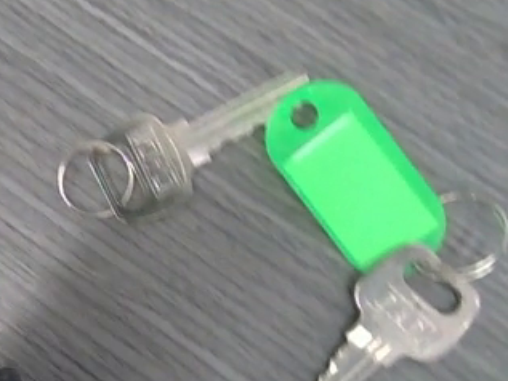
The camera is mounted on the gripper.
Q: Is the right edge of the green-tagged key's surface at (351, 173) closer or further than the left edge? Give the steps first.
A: Normal (right, down, forward): [0.19, -0.03, -0.98]
Result: Further
